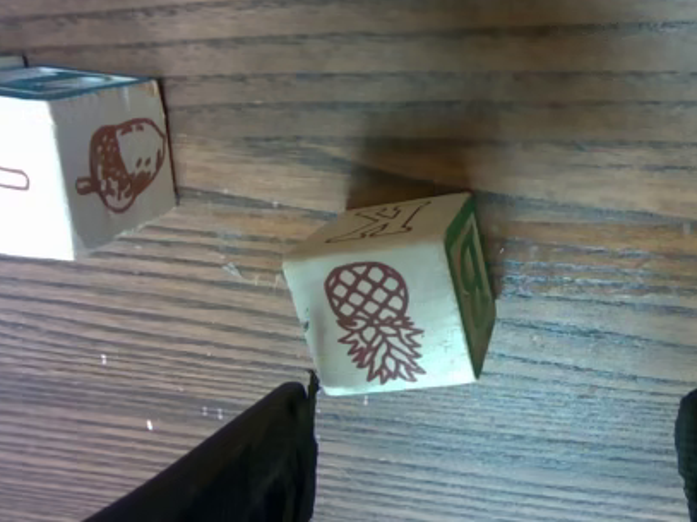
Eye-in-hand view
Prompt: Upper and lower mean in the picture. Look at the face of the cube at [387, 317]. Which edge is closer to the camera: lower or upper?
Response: upper

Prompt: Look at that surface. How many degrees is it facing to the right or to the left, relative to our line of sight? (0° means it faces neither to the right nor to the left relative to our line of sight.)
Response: 19 degrees left

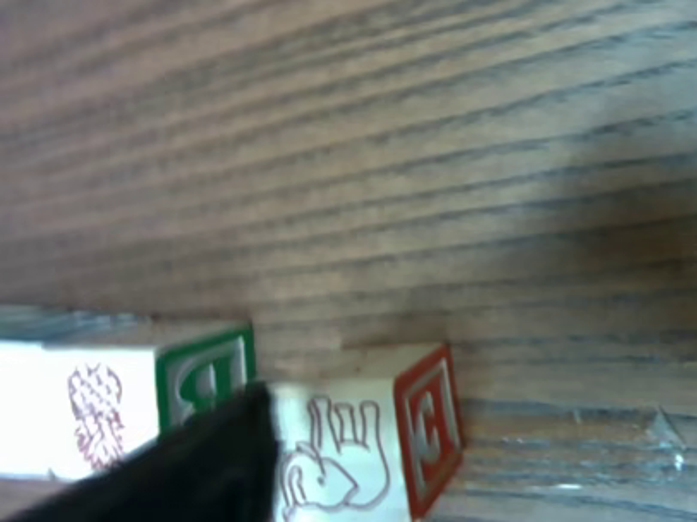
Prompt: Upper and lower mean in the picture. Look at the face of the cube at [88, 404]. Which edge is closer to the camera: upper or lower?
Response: upper

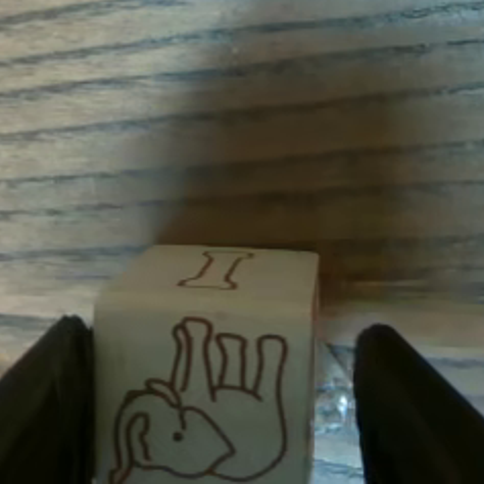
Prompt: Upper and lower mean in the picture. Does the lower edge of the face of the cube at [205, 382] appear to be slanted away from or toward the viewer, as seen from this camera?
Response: away

